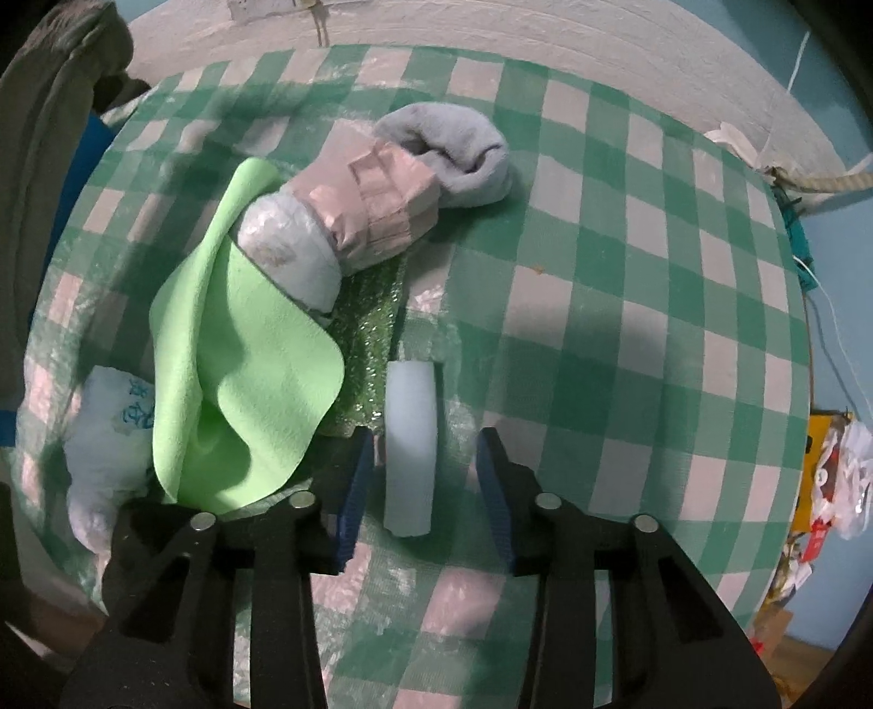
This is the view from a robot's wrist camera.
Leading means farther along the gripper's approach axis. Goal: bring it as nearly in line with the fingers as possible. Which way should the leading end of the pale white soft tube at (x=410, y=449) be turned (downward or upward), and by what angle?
turn it 60 deg downward

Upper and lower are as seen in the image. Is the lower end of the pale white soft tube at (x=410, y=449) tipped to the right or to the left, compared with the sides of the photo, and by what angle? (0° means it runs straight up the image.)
1 deg to the left

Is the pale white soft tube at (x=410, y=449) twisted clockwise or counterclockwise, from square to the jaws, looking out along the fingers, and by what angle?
1 deg clockwise

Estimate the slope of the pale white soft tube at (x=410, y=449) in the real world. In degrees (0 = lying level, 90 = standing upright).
6 deg

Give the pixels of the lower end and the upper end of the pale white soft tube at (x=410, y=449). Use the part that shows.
(x=408, y=536) and (x=411, y=361)

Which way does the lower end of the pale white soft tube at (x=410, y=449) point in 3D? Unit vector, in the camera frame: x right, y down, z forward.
x=0.00, y=0.97, z=-0.26

